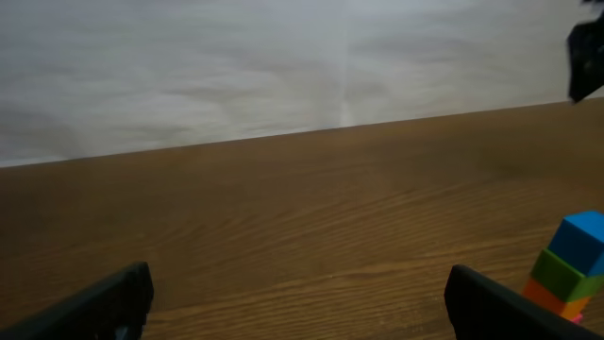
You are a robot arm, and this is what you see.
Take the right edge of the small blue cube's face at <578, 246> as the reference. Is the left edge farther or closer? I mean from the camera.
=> farther
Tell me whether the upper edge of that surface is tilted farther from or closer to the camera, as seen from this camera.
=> closer
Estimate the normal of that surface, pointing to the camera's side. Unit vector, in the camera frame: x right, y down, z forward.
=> [-0.95, 0.07, -0.31]
